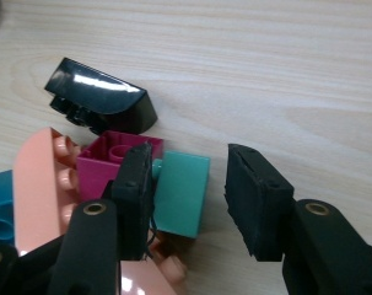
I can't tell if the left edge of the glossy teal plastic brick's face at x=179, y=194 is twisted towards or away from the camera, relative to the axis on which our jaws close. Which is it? Away.
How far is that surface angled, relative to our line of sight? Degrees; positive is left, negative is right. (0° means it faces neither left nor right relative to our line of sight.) 7
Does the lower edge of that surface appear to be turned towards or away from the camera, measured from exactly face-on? Towards.
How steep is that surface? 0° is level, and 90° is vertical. 5 deg.
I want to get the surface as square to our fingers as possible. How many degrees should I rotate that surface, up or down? Turn it down by 39 deg.
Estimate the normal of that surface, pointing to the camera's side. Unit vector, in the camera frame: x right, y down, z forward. x=-0.09, y=-0.36, z=-0.93
